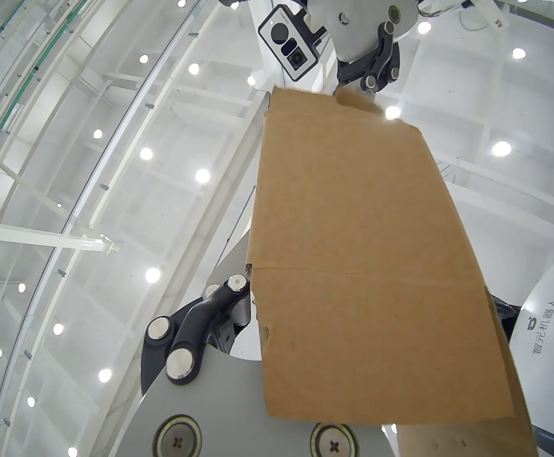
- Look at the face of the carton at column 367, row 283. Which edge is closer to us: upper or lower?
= Lower
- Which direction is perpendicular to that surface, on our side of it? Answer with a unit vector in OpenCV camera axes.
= (0.02, -0.47, -0.88)
